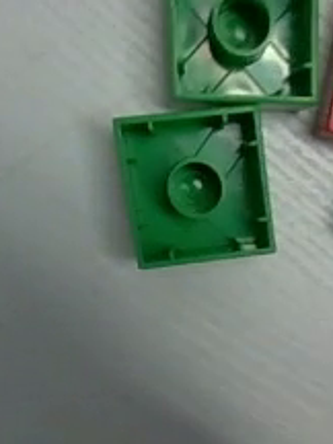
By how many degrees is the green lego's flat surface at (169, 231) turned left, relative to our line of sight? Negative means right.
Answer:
-4
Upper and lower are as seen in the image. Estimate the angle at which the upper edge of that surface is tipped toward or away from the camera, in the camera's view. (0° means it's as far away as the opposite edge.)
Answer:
3° toward the camera
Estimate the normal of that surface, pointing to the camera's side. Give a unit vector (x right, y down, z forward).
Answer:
[0.07, 0.04, -1.00]
